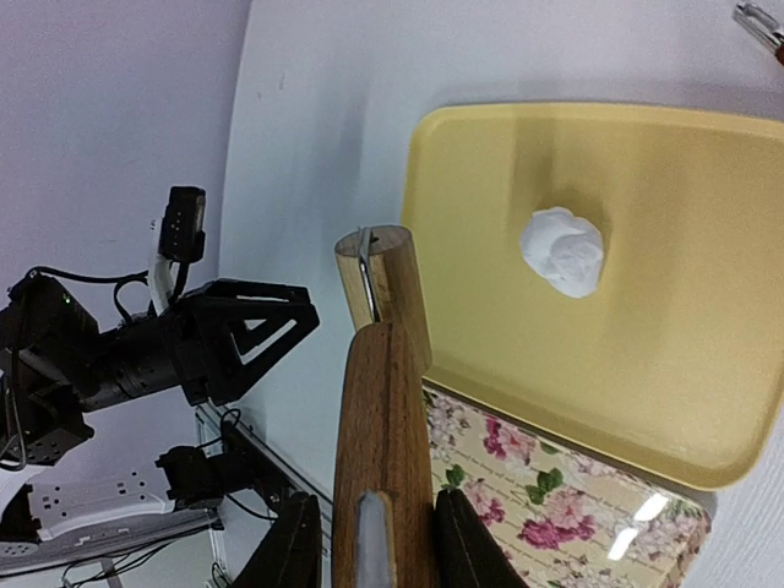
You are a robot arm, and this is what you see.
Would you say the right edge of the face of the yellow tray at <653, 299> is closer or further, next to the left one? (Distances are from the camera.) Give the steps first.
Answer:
Normal (right, down, forward): (-0.69, 0.05, -0.72)
Result: closer
